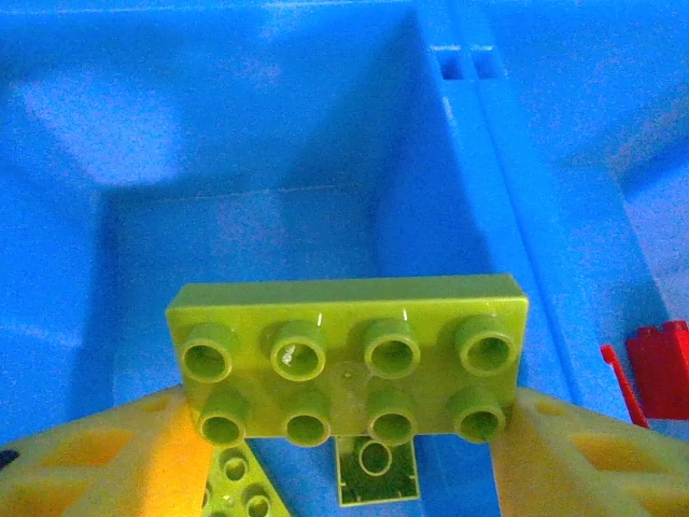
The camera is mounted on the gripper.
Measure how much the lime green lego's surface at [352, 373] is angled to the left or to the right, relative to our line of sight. 2° right
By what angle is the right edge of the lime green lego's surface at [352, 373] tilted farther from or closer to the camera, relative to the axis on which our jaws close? 1° farther
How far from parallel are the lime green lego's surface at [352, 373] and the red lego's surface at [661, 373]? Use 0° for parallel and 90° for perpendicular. 63°
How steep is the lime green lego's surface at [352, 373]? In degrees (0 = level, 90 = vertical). 39°
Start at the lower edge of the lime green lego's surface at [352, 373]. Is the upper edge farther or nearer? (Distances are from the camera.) nearer
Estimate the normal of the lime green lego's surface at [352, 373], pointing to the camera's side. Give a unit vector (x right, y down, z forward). (0.01, 0.36, -0.93)
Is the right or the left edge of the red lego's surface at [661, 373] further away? left
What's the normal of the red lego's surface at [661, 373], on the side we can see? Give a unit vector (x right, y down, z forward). (-0.86, -0.04, -0.50)
